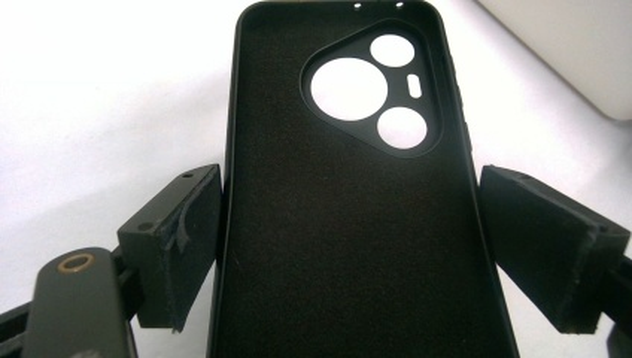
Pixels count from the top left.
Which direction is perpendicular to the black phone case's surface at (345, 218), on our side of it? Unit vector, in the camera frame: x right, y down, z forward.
[0.01, -0.41, -0.91]
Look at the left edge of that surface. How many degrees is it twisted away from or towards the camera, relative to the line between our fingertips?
0°.
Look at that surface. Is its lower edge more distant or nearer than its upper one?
Nearer.
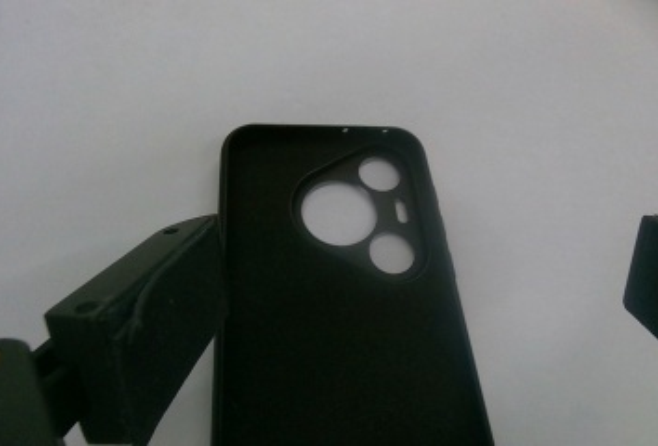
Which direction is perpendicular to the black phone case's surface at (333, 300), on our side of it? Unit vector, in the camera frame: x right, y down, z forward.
[0.10, -0.49, -0.87]
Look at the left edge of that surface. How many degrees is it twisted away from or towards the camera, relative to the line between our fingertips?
12° towards the camera.
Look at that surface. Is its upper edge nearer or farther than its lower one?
Farther.
